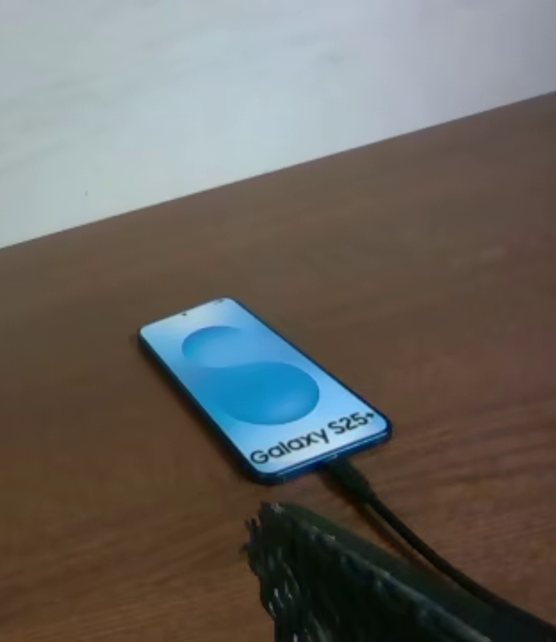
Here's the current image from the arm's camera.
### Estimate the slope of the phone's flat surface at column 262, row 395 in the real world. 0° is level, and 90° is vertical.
2°

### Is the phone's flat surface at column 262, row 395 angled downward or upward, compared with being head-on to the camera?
upward

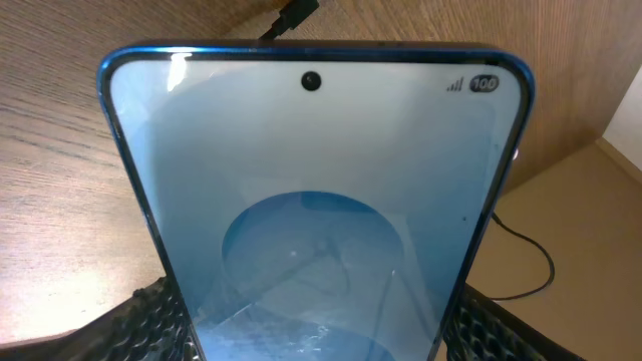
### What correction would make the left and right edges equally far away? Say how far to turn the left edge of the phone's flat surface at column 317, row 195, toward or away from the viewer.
turn it 3° toward the viewer

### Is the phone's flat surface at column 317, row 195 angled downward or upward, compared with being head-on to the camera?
downward

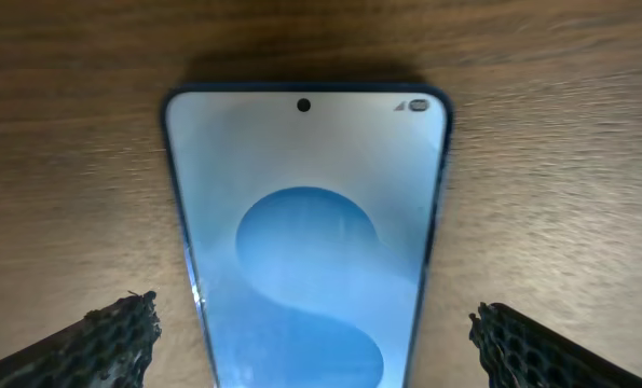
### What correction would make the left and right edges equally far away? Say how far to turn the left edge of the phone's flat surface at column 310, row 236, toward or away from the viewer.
turn it 3° toward the viewer

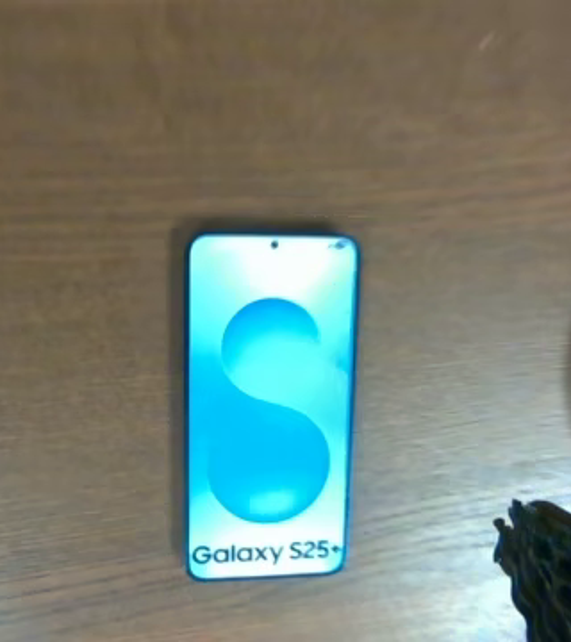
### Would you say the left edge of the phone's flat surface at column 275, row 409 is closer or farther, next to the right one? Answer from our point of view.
closer

